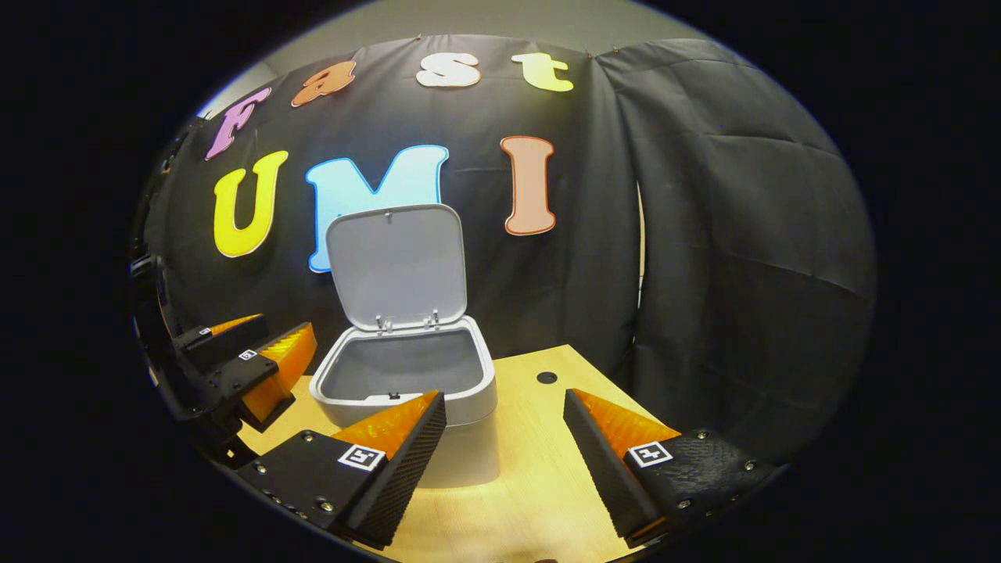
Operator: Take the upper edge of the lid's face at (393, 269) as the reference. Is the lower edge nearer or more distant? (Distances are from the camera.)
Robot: more distant
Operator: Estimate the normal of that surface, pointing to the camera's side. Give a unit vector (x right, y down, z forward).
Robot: (0.26, 0.36, -0.90)
